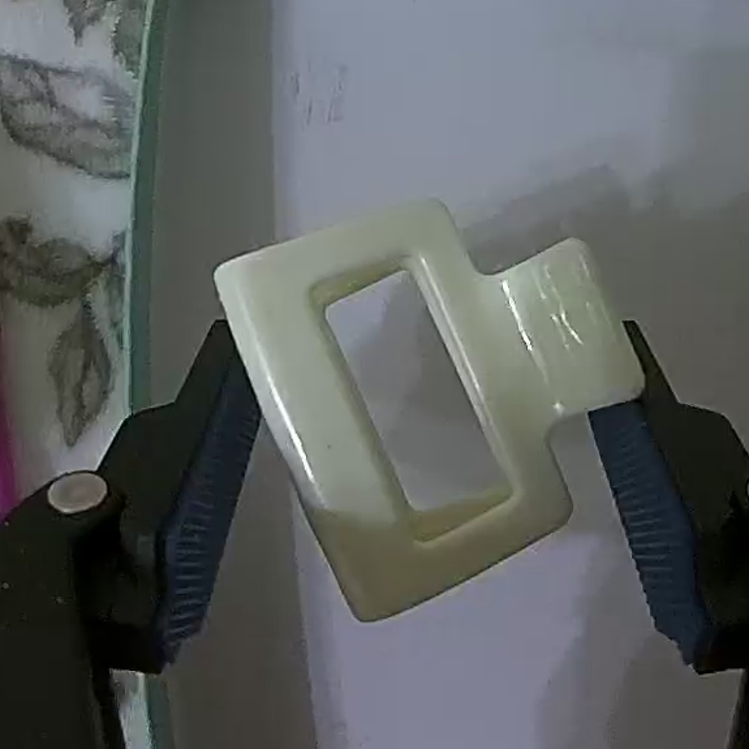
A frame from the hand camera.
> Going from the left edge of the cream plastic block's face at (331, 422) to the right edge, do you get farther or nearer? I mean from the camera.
farther
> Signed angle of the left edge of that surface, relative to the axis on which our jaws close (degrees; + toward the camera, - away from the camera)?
17
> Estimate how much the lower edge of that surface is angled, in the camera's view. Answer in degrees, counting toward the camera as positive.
5
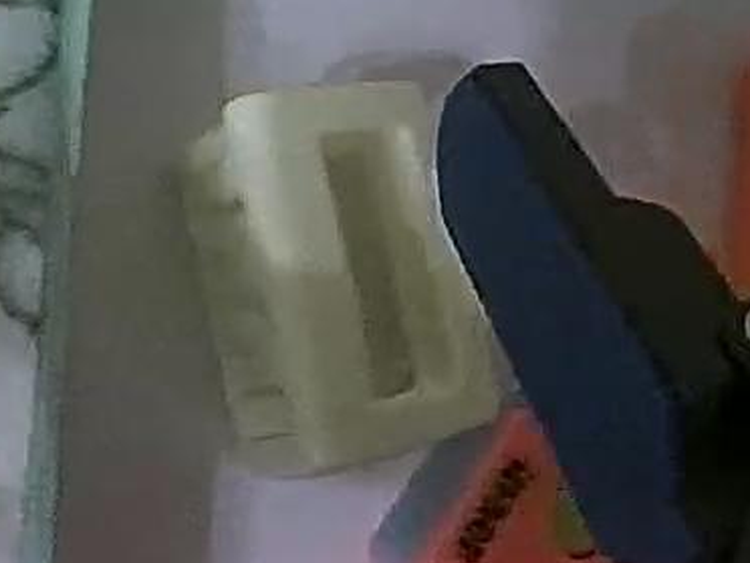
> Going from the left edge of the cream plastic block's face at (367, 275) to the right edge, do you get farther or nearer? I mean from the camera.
farther
